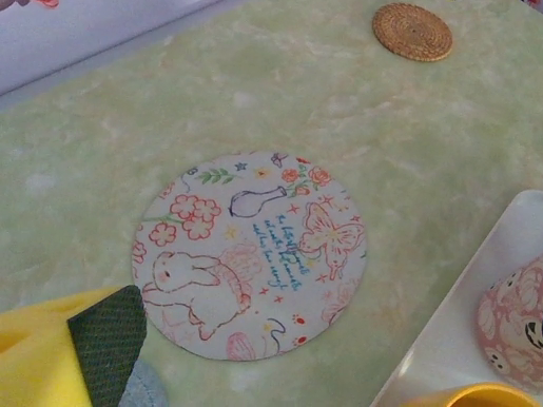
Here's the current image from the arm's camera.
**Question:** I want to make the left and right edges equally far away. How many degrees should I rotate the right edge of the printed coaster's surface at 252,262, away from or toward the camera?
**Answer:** turn it 1° toward the camera

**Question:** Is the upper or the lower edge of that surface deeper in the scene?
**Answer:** the upper edge

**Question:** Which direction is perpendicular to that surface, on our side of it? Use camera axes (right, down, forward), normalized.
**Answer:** x=0.06, y=-0.46, z=-0.88

